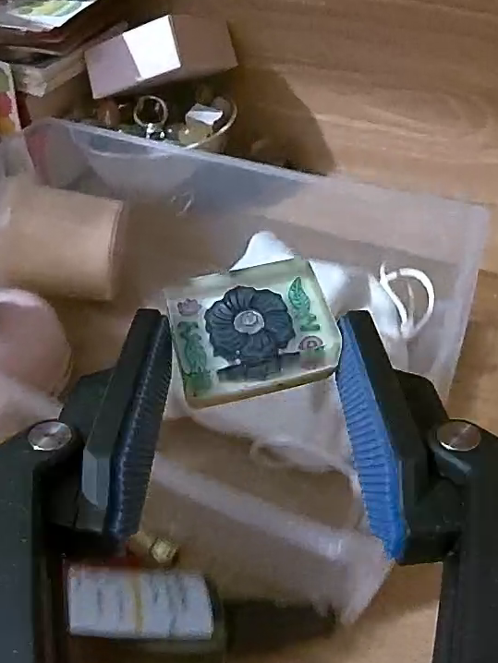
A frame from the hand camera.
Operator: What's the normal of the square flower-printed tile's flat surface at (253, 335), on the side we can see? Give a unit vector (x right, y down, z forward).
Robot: (-0.02, -0.36, -0.93)
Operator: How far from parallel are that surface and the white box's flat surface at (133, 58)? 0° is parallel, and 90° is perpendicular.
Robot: 55°
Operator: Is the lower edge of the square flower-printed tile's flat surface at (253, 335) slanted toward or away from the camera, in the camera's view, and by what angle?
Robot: 21° toward
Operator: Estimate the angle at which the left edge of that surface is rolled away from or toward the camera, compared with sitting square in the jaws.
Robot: 1° away
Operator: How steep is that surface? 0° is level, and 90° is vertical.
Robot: 21°
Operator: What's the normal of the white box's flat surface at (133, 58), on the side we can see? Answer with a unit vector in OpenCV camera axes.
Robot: (-0.44, 0.44, -0.78)
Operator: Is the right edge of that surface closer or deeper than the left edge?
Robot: Closer
